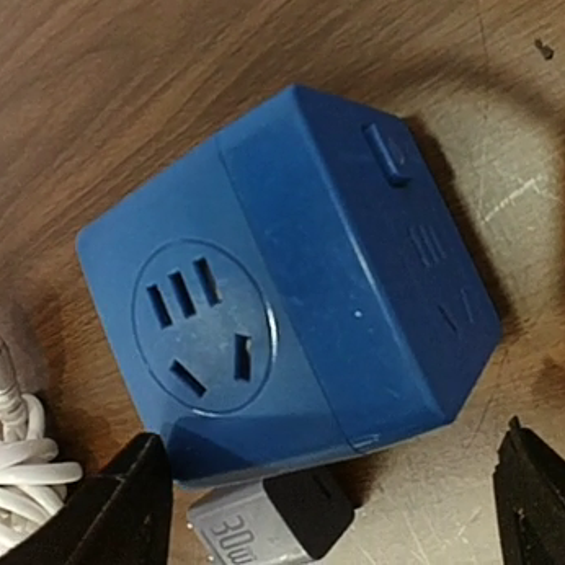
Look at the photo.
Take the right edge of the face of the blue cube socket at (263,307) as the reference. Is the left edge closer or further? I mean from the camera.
Further

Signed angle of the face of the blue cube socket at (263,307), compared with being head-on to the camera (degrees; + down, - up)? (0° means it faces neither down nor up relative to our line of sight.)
12

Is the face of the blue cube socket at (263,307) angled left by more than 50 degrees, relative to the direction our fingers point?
Nope

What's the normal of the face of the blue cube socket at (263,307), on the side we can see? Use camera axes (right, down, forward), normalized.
(-0.48, 0.15, -0.86)

